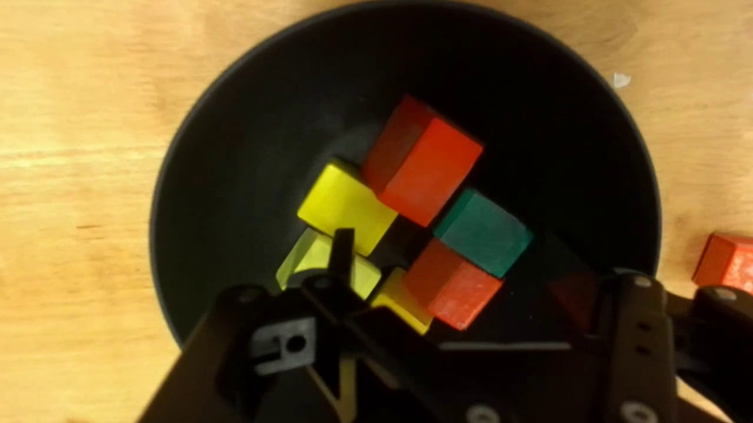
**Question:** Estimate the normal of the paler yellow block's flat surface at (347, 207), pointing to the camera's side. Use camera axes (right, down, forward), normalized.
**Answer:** (0.01, 0.29, -0.96)

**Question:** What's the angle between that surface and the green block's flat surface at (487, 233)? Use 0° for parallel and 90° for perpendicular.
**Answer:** 4°.

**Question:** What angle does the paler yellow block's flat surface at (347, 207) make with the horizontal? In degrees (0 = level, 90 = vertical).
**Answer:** 1°.

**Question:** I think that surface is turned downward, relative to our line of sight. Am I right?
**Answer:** Yes.

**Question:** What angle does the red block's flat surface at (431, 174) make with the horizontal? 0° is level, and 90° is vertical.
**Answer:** 6°.

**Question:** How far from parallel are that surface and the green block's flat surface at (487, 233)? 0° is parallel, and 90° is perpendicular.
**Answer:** 9°.

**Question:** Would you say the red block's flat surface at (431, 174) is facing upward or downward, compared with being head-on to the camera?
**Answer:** Down.

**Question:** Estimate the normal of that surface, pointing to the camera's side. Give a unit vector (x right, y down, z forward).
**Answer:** (0.06, 0.38, -0.92)

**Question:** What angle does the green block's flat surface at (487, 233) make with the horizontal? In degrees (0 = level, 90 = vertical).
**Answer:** 3°.

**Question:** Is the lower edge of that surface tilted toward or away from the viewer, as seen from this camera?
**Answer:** Away.

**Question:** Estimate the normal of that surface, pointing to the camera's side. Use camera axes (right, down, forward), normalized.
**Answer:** (-0.03, 0.25, -0.97)

